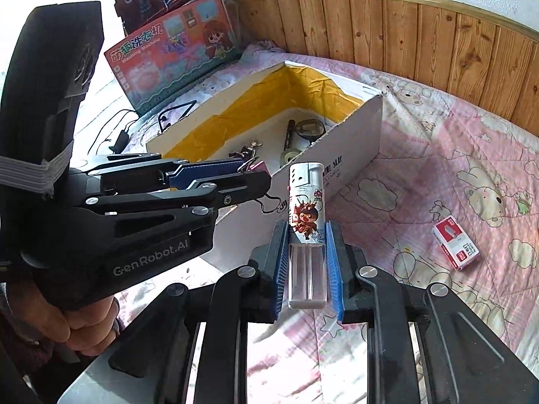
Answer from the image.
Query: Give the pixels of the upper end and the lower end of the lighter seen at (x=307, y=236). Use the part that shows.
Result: (x=307, y=162) and (x=307, y=308)
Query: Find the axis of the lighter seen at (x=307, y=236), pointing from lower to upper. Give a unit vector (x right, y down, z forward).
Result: [0.05, -0.97, 0.24]
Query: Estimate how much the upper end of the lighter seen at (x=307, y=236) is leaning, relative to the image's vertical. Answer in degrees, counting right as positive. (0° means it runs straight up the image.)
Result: 0
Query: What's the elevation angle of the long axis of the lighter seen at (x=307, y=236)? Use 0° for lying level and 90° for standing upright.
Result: 19 degrees.
